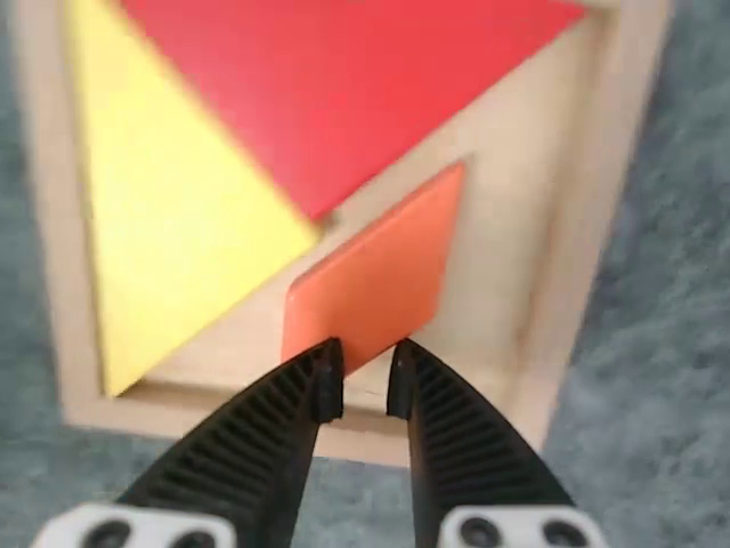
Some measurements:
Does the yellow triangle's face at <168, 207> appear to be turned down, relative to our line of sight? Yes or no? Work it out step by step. Normal (right, down, forward): (-0.05, 0.38, -0.92)
Result: yes
